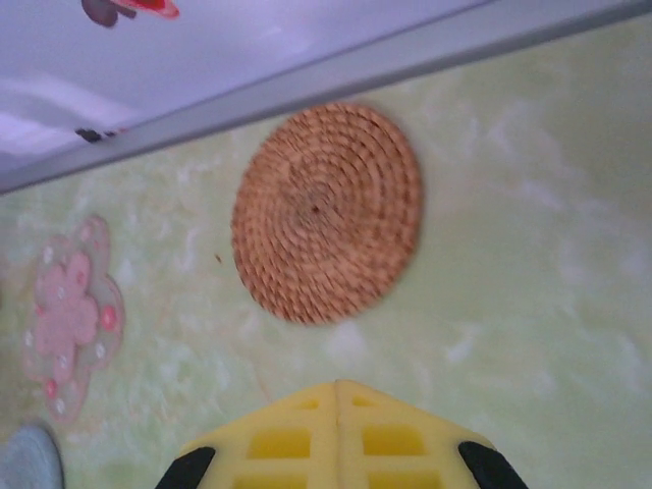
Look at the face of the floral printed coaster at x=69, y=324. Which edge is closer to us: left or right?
the right edge
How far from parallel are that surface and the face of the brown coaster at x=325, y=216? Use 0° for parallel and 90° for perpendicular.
0°
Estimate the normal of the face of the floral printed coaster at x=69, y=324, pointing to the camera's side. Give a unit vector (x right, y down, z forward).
(-0.55, -0.15, -0.82)
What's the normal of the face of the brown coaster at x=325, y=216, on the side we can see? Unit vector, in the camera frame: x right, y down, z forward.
(-0.55, -0.14, -0.82)
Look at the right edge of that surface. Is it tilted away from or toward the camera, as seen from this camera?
toward the camera
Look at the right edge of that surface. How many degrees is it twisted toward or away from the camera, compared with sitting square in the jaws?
32° toward the camera
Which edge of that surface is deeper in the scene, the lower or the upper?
the upper edge
